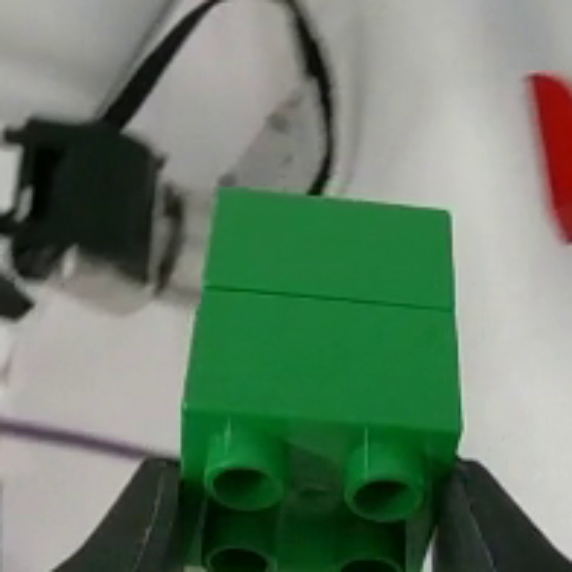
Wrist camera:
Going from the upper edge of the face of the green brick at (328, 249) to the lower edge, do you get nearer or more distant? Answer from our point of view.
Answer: nearer
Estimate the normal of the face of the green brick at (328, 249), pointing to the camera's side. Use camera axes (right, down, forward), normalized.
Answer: [0.06, -0.71, -0.70]
